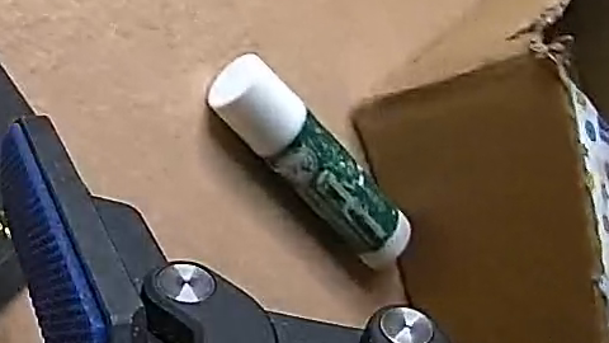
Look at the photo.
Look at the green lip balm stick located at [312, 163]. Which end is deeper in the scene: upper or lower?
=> lower
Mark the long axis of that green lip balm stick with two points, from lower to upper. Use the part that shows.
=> [400, 256] and [220, 72]
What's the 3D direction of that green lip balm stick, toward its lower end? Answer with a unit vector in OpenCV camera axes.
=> (0.60, 0.58, 0.55)
